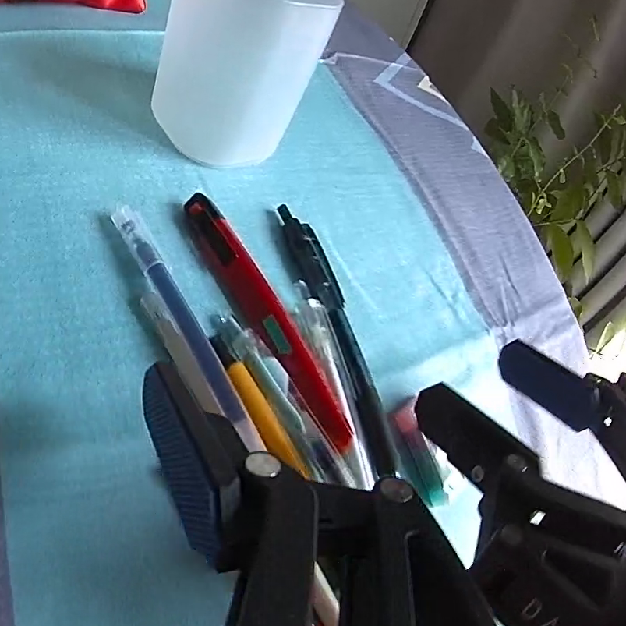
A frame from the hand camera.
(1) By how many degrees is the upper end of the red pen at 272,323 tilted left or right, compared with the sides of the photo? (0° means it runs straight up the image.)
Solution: Left by 33°.
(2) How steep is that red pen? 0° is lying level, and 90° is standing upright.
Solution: 2°.
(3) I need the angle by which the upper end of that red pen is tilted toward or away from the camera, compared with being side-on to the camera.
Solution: Away by 13°.
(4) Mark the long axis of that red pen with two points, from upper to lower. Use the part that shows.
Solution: 185,201 and 349,450
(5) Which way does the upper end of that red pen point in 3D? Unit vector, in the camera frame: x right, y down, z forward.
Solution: (-0.59, -0.79, 0.17)
